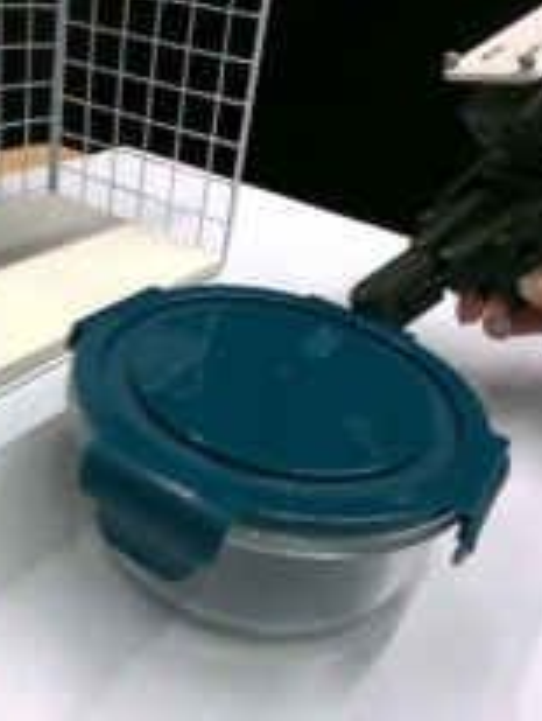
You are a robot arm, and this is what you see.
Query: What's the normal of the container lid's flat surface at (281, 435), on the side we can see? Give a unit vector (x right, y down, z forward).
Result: (0.21, -0.85, -0.49)
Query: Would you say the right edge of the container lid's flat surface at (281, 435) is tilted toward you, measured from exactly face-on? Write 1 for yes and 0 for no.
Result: 0
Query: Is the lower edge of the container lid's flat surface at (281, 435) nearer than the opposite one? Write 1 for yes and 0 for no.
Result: 1
